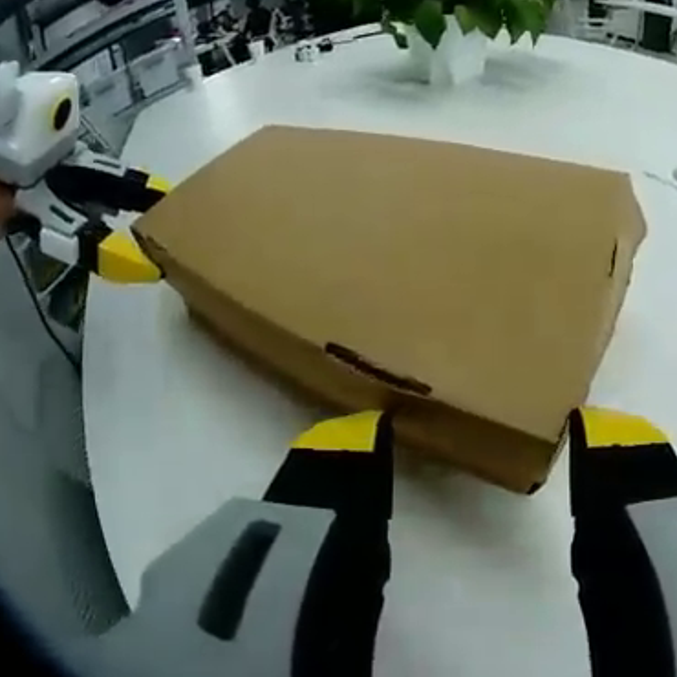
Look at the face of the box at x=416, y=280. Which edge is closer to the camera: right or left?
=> the right edge
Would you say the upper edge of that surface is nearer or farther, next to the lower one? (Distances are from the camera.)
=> farther
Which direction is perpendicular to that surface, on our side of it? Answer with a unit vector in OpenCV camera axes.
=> x=-0.31, y=-0.57, z=-0.76
